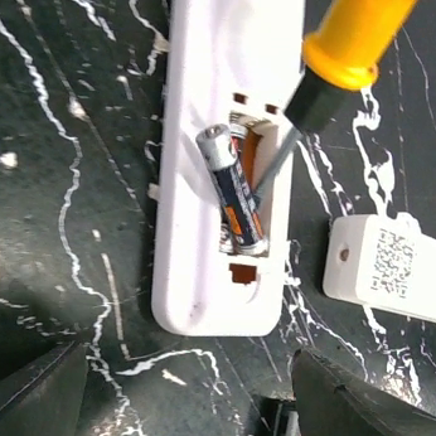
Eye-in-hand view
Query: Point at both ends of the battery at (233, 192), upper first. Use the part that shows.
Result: (210, 126) and (255, 255)
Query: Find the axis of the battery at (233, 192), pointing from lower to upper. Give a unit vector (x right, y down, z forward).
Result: x=-0.34, y=-0.88, z=-0.32
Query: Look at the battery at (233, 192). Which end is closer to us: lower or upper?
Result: Upper
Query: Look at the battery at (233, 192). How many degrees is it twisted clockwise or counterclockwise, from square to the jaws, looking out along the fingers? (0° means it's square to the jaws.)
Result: 23° counterclockwise
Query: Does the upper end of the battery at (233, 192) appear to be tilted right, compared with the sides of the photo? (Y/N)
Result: N
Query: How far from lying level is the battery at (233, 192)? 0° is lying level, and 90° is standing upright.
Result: 7°
